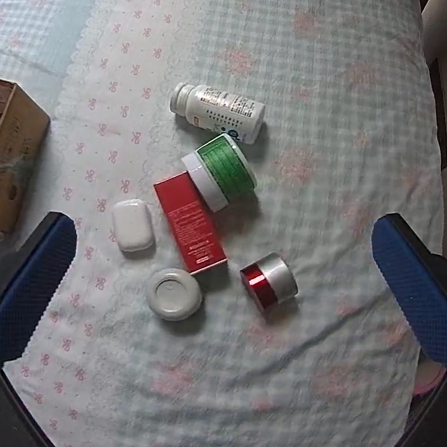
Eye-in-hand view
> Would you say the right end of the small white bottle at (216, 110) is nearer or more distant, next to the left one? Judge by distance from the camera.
Nearer.
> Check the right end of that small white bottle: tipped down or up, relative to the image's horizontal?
Down.
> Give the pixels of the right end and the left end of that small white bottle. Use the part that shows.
(261, 126) and (171, 95)
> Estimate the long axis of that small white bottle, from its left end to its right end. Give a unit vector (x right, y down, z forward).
[0.91, 0.38, -0.14]
